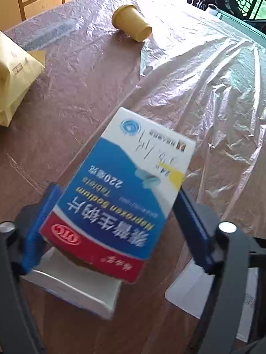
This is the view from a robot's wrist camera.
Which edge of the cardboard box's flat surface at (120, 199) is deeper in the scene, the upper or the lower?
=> upper
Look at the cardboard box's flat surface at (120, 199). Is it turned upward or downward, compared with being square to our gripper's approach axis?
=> up
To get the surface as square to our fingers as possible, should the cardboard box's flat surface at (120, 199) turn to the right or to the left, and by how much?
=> turn it 5 degrees left
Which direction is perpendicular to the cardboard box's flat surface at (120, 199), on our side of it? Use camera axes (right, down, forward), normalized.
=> x=0.16, y=-0.28, z=-0.95
